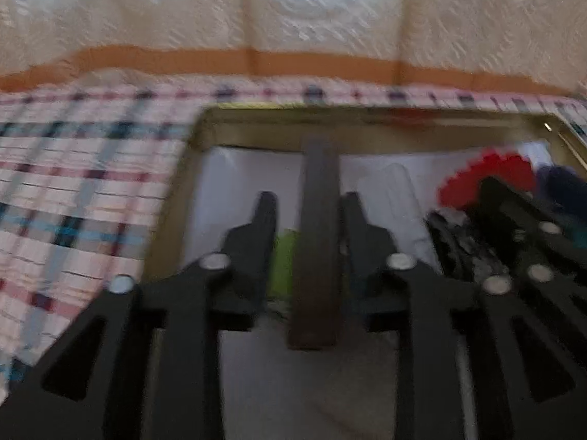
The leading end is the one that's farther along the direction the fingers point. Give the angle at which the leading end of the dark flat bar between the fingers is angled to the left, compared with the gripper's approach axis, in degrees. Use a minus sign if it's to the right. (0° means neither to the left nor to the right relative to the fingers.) -3
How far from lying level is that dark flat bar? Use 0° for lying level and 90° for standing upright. 0 degrees.
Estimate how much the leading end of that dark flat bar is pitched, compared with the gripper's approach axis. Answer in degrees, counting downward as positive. -22
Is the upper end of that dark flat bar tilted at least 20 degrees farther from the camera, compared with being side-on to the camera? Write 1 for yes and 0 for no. 1
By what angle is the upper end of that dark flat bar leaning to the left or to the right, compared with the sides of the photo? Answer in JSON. {"direction": "right", "degrees": 2}
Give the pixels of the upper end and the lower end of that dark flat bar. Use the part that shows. (x=321, y=138) and (x=315, y=351)
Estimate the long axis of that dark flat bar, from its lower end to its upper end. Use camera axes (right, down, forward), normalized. x=0.07, y=-0.82, z=0.57
